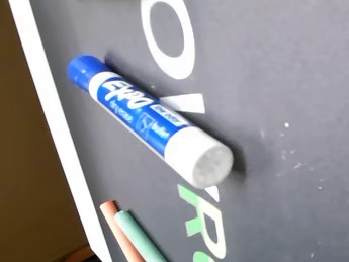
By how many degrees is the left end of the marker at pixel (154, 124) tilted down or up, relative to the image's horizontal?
up by 38 degrees
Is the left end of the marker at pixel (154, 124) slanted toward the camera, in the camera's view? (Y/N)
N
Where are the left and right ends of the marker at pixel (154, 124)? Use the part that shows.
(72, 60) and (224, 178)
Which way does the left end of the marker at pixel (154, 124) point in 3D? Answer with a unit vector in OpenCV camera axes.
x=-0.50, y=-0.40, z=0.77
